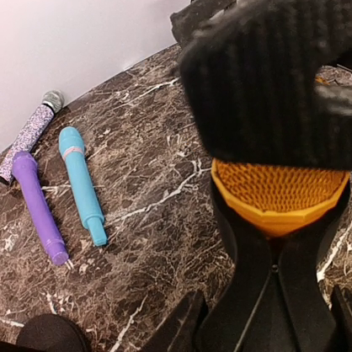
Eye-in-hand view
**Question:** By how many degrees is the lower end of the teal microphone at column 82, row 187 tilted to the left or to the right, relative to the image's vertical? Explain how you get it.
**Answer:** Ends: lower column 101, row 245; upper column 67, row 127
Result: 16 degrees right

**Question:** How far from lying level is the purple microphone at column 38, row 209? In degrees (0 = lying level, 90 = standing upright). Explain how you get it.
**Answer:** Ends: upper column 20, row 151; lower column 62, row 264
Axis, lower to upper (right, down, forward): x=-0.57, y=-0.59, z=0.57
Up: x=-0.23, y=-0.61, z=-0.76
Result: 4 degrees

